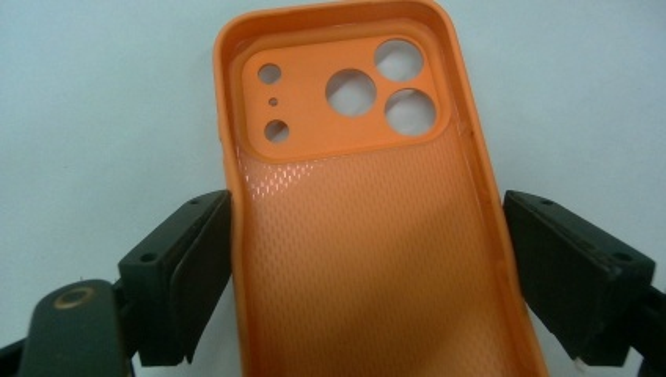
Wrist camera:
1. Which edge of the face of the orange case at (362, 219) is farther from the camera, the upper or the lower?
Upper.
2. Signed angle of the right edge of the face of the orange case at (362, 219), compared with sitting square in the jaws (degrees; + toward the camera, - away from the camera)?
0
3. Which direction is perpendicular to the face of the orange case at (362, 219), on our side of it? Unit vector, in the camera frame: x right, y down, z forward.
x=0.00, y=-0.24, z=-0.97
